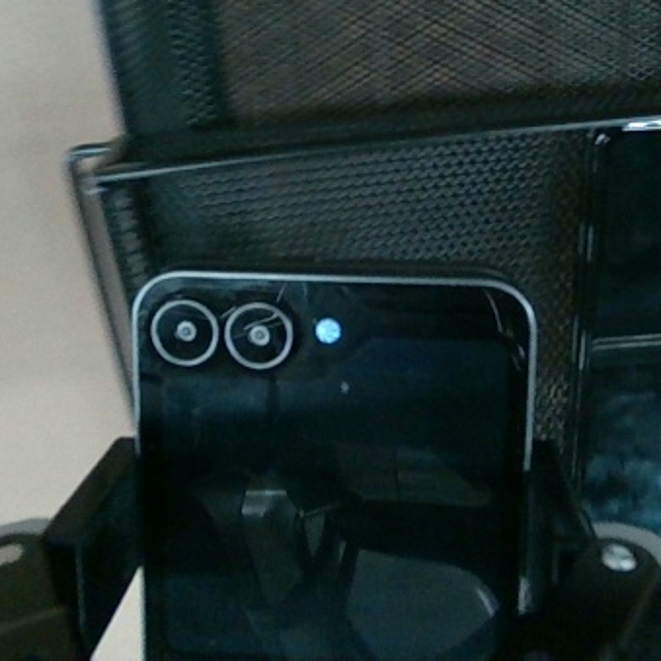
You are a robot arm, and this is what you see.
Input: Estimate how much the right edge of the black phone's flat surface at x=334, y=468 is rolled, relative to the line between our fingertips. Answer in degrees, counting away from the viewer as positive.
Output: -1
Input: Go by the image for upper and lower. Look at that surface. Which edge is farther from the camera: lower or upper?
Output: lower
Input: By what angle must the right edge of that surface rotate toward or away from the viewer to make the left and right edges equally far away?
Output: turn it 5 degrees away from the viewer
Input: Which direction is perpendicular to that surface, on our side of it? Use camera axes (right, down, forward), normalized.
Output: x=-0.08, y=0.28, z=-0.96
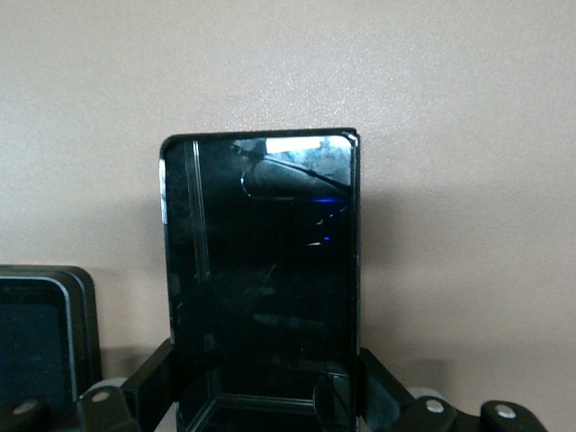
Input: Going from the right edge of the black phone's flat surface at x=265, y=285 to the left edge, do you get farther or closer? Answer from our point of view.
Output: farther
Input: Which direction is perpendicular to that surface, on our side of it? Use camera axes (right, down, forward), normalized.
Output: x=-0.13, y=0.11, z=-0.99
